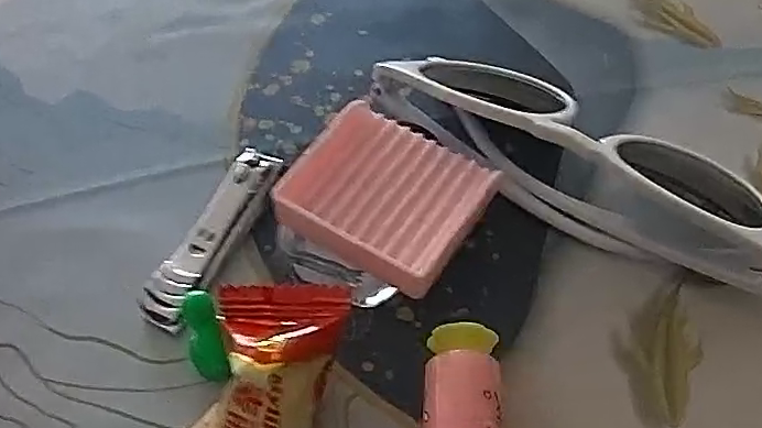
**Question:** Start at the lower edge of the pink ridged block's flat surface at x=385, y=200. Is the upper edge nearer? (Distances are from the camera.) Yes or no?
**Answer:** no

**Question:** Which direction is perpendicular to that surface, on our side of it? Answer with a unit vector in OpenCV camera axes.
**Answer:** [0.09, -0.62, -0.78]

